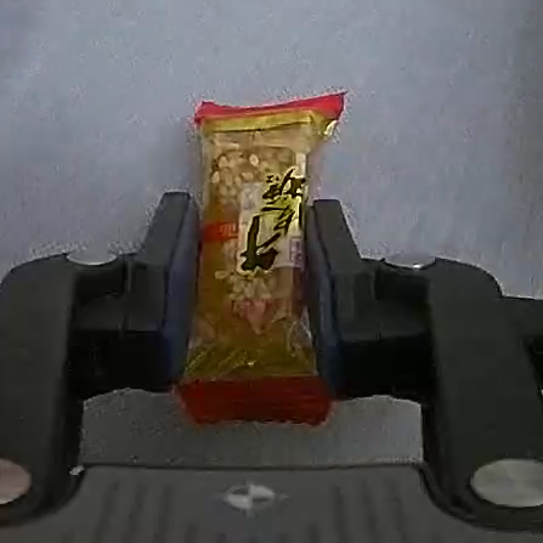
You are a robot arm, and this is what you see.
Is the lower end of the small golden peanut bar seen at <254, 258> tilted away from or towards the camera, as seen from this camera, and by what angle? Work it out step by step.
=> Ends: lower <243, 427>; upper <265, 88>
Axis, upper to lower (right, down, forward): x=-0.04, y=0.84, z=-0.53
Result: Towards by 34 degrees
